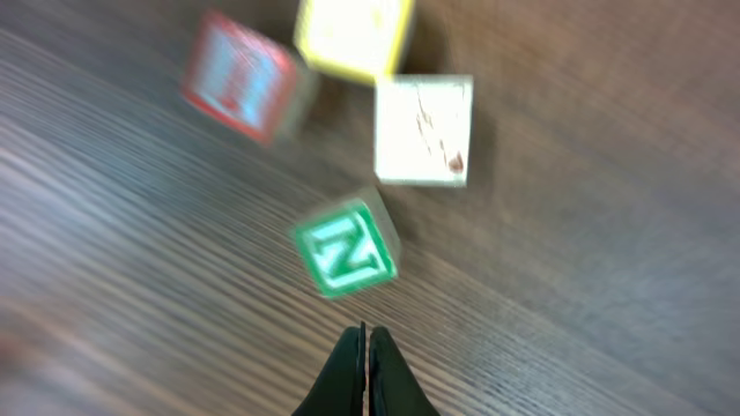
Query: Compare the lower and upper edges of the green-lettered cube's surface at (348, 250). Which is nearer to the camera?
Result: The upper edge
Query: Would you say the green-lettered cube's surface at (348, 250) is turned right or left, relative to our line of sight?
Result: Left
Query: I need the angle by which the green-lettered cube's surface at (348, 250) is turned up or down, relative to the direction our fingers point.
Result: Up by 11°
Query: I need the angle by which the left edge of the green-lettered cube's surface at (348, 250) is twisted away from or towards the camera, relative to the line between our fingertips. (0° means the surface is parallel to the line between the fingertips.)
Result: Away from the camera by 9°
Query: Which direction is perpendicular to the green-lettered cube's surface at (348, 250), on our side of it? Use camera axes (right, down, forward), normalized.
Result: x=-0.15, y=0.24, z=-0.96
